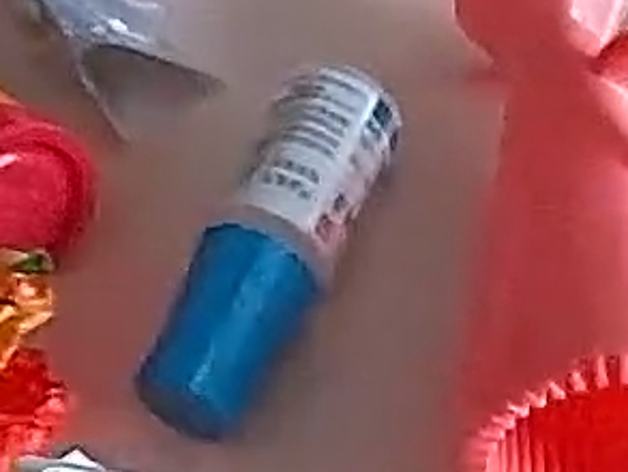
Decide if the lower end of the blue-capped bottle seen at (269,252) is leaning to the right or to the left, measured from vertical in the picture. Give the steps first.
Ends: lower (178,433); upper (359,70)
Result: Left.

